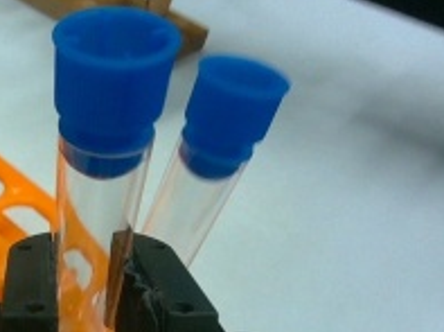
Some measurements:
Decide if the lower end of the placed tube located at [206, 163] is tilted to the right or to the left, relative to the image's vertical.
left

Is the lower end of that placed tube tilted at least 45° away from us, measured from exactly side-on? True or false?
false

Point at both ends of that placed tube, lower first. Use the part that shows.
[162, 254] and [255, 61]

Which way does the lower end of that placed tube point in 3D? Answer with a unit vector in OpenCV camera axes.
(-0.35, 0.75, 0.56)

